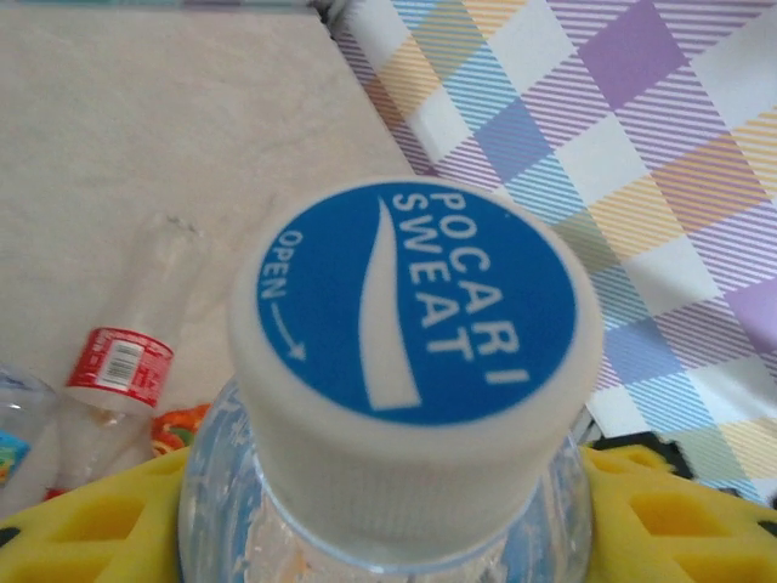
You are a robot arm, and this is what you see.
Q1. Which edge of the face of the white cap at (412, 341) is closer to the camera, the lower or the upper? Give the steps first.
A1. Normal (right, down, forward): x=0.04, y=-0.69, z=-0.73
Result: lower

